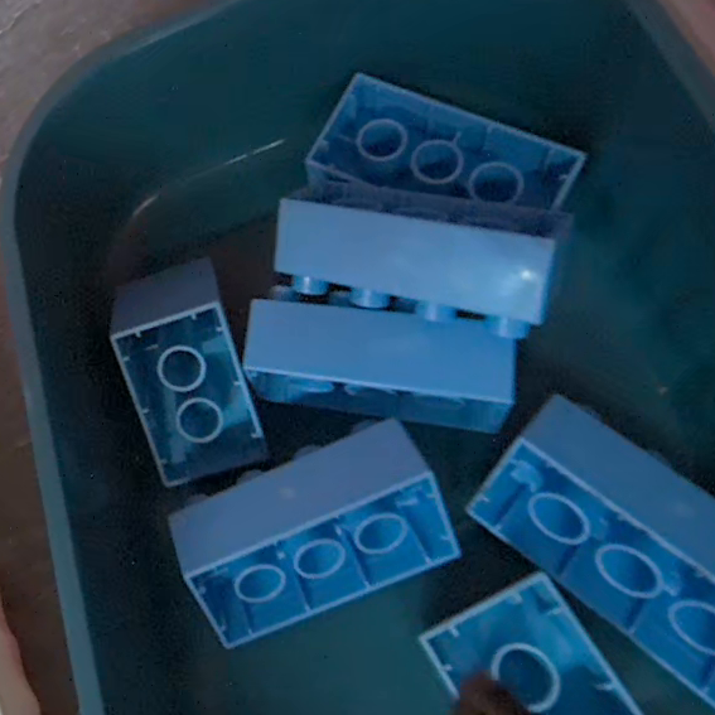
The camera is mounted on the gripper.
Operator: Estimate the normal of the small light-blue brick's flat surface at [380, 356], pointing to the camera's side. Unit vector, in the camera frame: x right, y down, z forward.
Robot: [-0.01, -0.29, -0.96]
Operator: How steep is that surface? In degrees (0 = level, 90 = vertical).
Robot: 1°
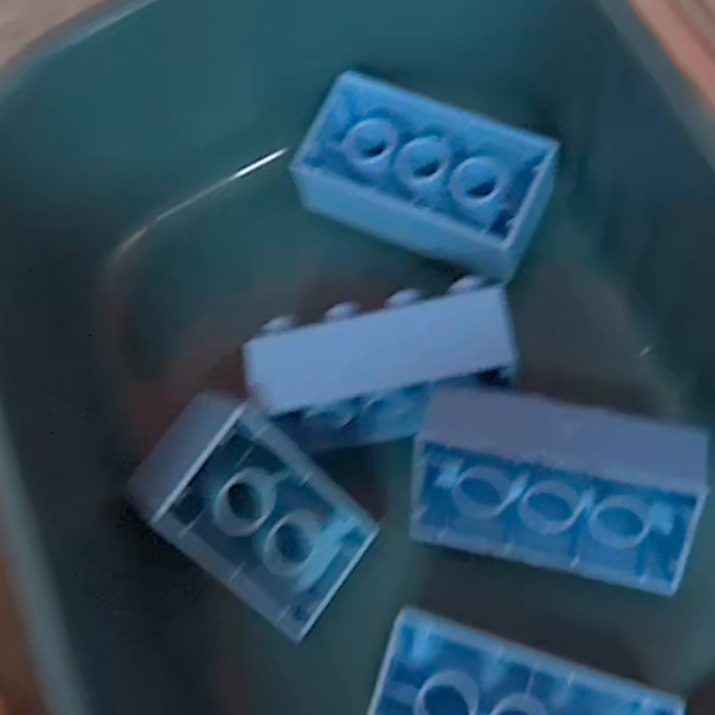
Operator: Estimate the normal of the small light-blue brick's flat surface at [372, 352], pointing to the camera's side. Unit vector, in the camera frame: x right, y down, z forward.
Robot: [-0.16, -0.42, -0.89]
